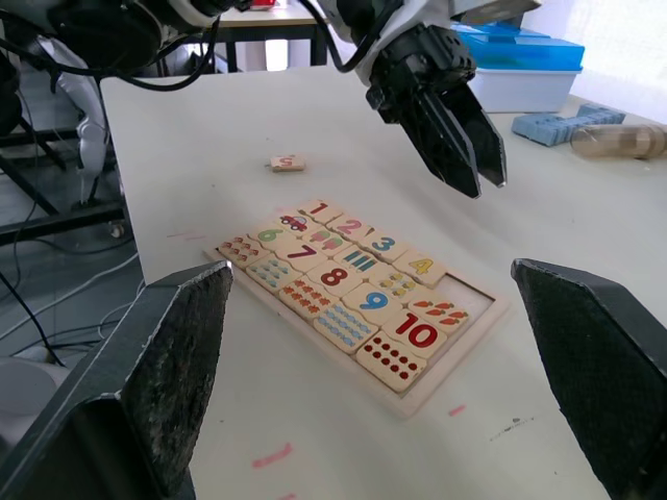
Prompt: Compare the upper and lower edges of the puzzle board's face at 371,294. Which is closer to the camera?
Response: Lower.

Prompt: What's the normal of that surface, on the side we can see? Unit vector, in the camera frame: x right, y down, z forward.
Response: (0.04, -0.79, -0.61)

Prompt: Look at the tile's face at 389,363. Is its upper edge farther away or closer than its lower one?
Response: Farther away.

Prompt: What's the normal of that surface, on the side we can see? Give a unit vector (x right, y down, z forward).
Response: (0.02, -0.78, -0.63)

